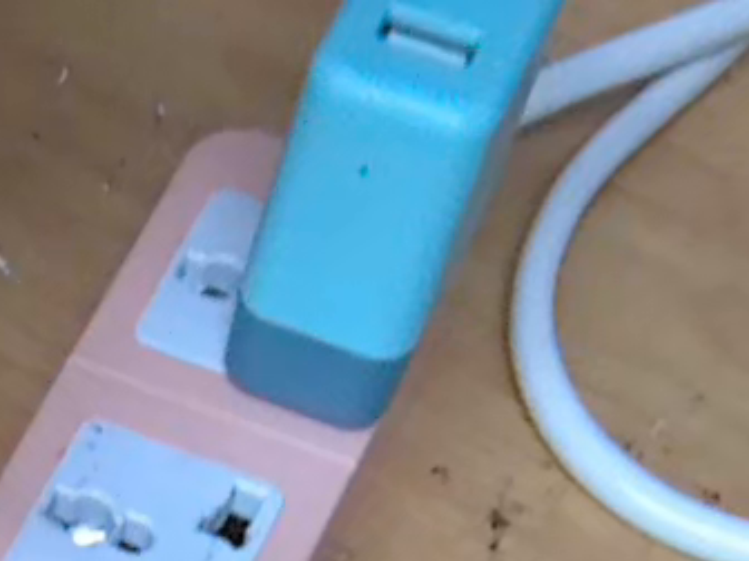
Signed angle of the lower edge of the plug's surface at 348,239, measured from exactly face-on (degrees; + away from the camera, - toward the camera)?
34
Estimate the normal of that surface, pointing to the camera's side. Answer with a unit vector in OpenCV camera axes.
(-0.27, 0.54, -0.79)
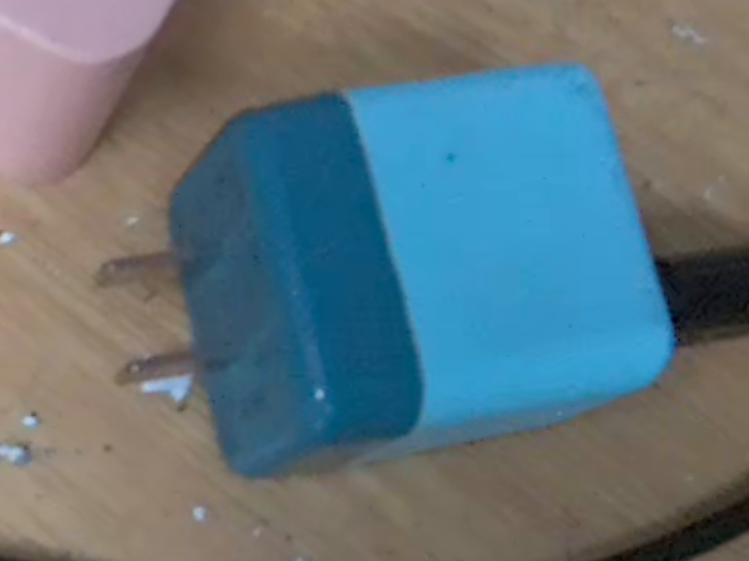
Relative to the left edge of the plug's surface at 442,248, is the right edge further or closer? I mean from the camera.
further
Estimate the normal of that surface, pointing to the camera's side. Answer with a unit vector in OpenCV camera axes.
(0.44, -0.31, -0.84)
